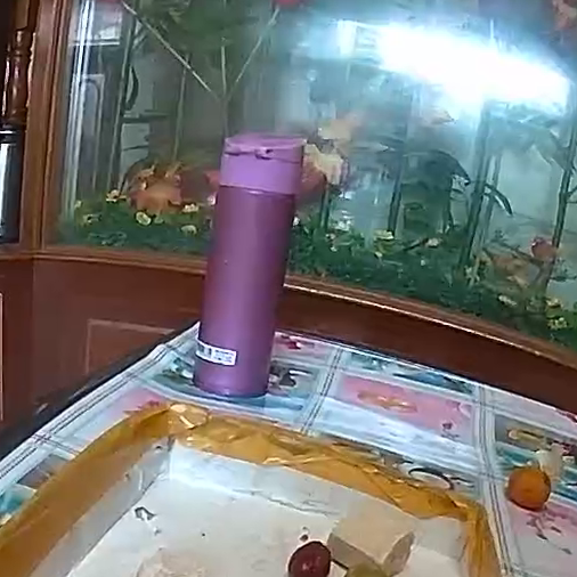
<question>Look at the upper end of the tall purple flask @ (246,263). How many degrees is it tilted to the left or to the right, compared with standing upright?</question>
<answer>1° to the left</answer>
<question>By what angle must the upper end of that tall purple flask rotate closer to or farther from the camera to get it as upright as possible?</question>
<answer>turn it 1° closer to the camera</answer>
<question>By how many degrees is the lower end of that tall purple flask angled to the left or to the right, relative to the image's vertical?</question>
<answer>7° to the left</answer>
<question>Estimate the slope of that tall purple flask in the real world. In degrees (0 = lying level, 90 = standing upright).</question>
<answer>88°</answer>
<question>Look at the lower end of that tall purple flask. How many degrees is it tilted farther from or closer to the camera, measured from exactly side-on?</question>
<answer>6° farther from the camera</answer>
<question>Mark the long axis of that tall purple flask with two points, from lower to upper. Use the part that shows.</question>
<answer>(229,396) and (263,132)</answer>
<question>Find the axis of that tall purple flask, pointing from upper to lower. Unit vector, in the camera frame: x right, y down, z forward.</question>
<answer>x=-0.15, y=0.98, z=0.12</answer>
